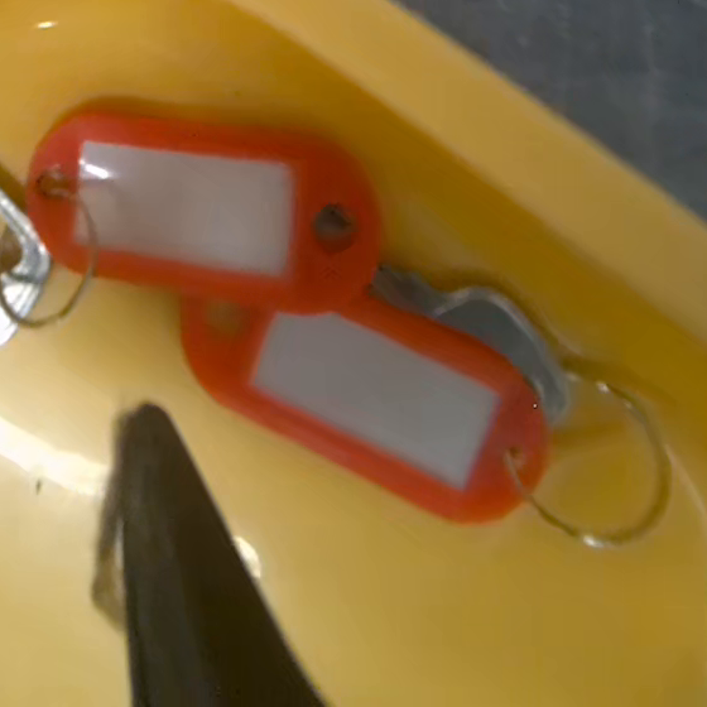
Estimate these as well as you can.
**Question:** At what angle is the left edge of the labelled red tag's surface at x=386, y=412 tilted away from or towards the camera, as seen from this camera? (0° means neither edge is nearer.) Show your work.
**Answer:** Normal (right, down, forward): x=0.03, y=0.48, z=-0.88
Result: Towards the camera by 3 degrees.

